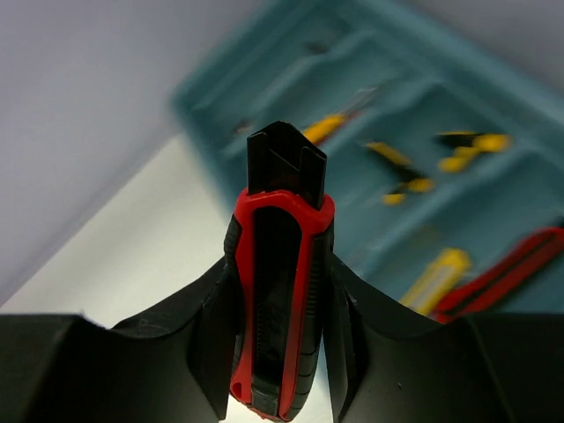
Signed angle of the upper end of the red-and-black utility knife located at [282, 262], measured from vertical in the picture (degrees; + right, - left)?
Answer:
3
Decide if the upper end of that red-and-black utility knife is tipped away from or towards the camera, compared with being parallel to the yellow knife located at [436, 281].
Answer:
Towards
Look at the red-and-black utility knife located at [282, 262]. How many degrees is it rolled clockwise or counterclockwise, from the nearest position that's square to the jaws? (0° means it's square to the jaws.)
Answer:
3 degrees clockwise
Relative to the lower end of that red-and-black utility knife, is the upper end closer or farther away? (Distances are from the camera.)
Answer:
Closer
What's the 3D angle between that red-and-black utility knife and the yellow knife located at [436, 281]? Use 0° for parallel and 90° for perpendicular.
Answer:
43 degrees
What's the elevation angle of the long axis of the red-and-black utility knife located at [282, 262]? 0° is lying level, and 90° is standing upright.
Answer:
34 degrees
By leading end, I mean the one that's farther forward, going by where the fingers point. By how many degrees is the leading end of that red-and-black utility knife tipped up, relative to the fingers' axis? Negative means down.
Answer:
61
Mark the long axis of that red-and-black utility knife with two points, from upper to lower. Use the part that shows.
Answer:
[288, 122] and [274, 420]
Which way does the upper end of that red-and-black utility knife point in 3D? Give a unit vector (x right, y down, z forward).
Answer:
[0.04, -0.94, -0.35]
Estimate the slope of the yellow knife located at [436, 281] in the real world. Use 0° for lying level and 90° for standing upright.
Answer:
4 degrees
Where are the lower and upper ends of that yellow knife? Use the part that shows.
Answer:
[410, 311] and [463, 250]
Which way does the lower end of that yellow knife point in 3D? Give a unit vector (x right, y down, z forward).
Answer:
[-0.66, 0.75, 0.01]
